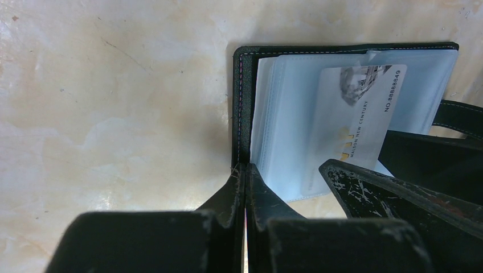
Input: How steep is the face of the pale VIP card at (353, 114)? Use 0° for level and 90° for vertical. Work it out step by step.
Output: Normal (right, down, forward): x=0.20, y=0.43, z=-0.88
Up: x=0.31, y=0.42, z=-0.85
Result: 7 deg
